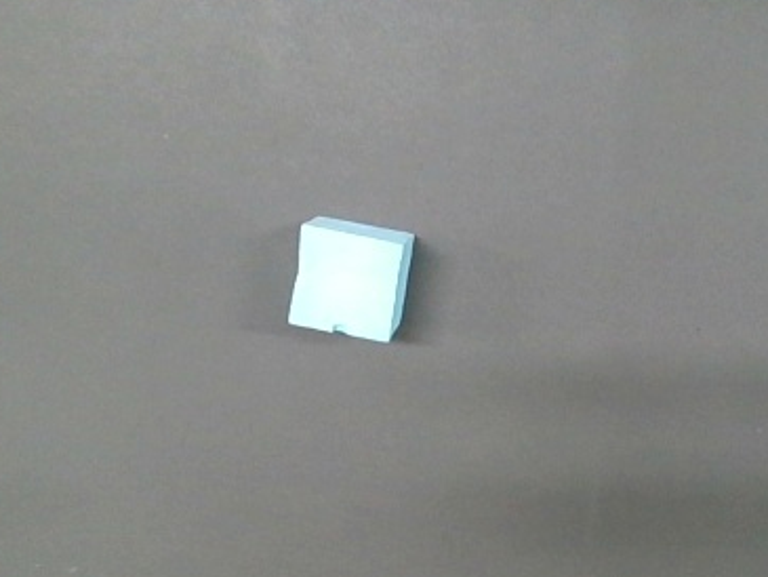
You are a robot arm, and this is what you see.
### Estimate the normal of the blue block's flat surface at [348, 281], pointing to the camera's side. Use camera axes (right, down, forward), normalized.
[-0.18, 0.17, -0.97]

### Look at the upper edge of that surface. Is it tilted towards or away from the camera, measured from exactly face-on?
Towards

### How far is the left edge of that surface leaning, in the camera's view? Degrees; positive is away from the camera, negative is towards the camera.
13

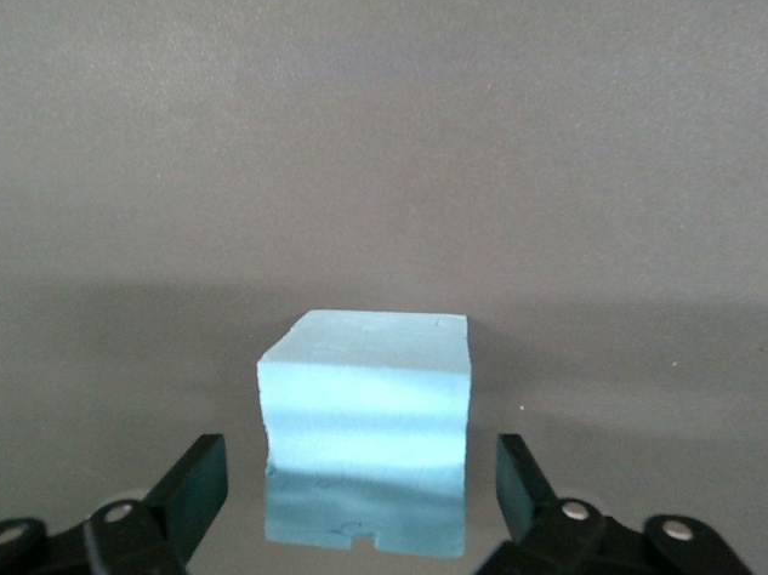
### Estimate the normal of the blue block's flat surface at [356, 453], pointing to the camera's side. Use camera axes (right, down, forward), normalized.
[-0.11, 0.17, -0.98]

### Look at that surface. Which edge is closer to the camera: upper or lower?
Upper

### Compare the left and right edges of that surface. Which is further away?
Left

